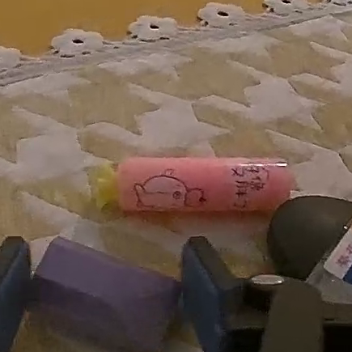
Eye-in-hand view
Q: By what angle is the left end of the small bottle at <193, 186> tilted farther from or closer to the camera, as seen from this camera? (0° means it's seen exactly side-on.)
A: 5 degrees closer to the camera
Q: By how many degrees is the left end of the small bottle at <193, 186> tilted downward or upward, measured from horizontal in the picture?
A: 0 degrees
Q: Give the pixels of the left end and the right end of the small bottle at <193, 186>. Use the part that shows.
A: <95, 185> and <292, 185>
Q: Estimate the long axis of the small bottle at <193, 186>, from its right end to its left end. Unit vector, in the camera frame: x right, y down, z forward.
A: (-1.00, 0.00, -0.05)
